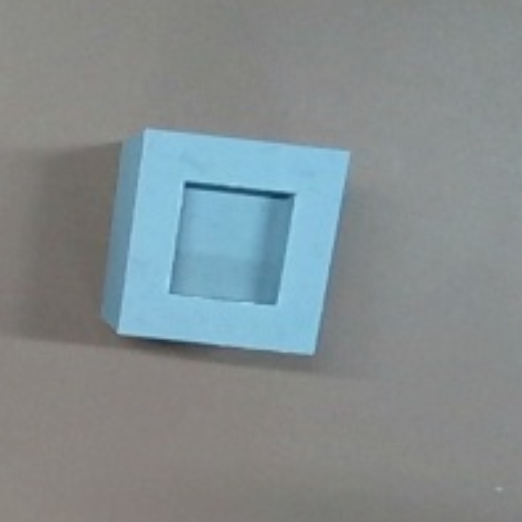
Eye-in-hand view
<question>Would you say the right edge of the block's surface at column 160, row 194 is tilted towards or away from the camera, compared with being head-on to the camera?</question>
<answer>Away</answer>
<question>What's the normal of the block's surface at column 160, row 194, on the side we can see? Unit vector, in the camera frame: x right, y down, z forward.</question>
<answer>(0.26, 0.05, -0.96)</answer>
